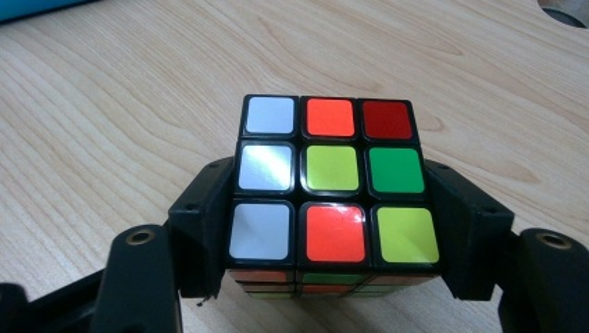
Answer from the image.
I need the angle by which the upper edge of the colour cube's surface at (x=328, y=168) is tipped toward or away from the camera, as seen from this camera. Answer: 26° away from the camera.
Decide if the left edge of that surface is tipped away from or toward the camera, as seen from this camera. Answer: Toward the camera.
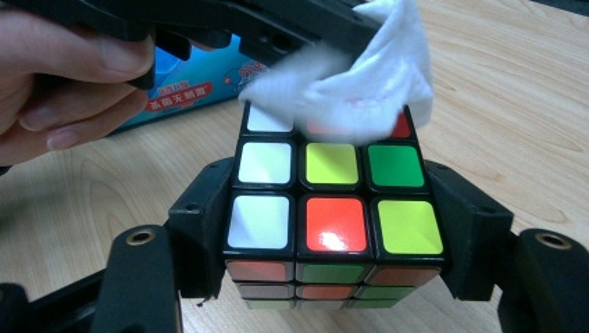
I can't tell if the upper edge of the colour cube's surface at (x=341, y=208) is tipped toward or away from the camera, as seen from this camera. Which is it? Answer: Away from the camera.
